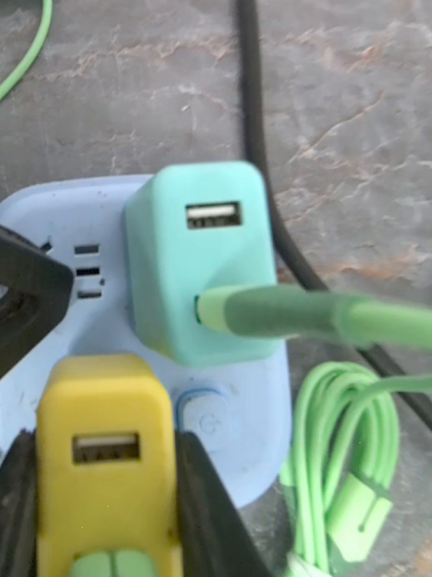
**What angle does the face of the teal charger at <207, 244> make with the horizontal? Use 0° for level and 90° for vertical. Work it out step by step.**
Normal (right, down, forward): (0.31, -0.01, -0.95)
Up: (0.34, 0.00, -0.94)
Result: 2 degrees

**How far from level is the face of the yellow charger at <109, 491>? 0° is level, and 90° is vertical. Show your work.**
Normal (right, down, forward): (0.23, 0.01, -0.97)
Up: (0.34, 0.00, -0.94)
Result: 7 degrees

